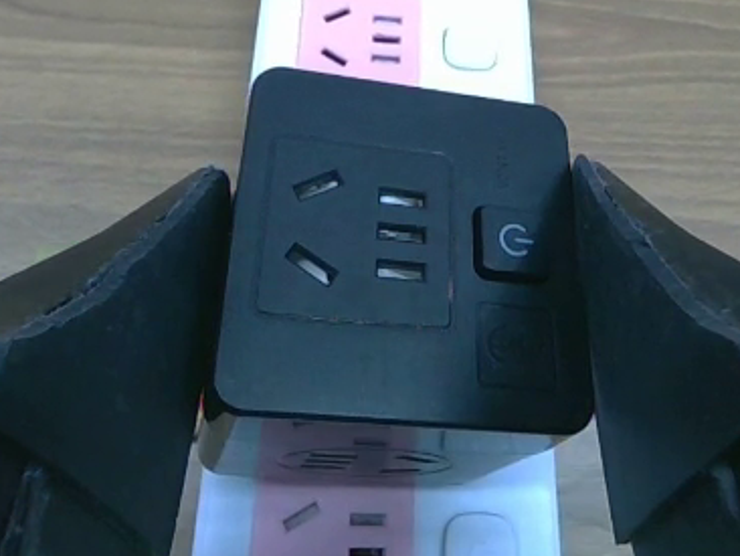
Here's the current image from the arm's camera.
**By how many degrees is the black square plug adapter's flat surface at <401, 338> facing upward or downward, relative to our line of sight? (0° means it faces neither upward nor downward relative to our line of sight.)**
13 degrees up

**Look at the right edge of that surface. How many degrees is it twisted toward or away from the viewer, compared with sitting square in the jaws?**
16 degrees away

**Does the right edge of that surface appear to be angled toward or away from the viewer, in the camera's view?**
away

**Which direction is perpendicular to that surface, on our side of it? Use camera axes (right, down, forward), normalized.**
x=0.21, y=-0.28, z=-0.94

